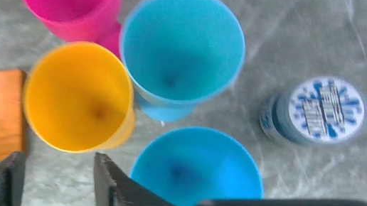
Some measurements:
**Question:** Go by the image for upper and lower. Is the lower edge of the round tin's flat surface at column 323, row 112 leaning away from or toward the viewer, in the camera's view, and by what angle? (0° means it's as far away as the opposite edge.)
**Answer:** toward the viewer by 8 degrees

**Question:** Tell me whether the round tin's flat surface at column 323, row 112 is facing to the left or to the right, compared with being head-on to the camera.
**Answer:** to the right

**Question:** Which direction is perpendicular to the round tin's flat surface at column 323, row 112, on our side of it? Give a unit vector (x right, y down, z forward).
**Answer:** x=0.10, y=-0.15, z=-0.98

